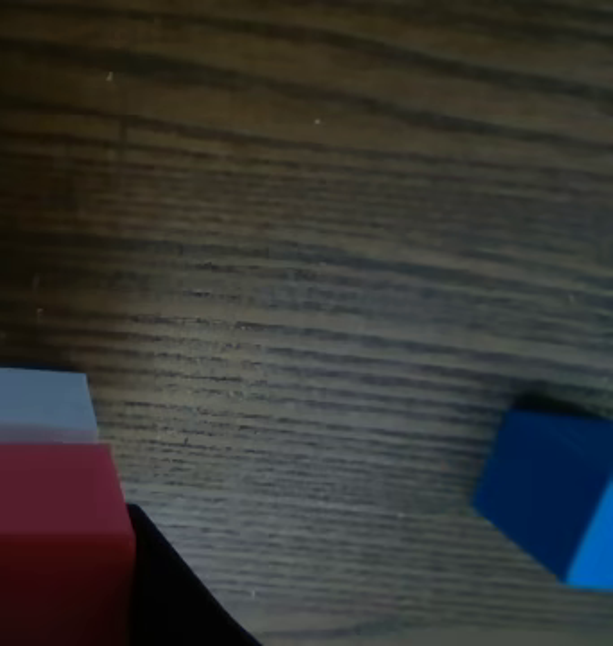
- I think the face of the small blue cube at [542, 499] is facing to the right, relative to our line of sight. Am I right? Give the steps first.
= Normal (right, down, forward): (-0.88, -0.13, -0.45)
Result: nope
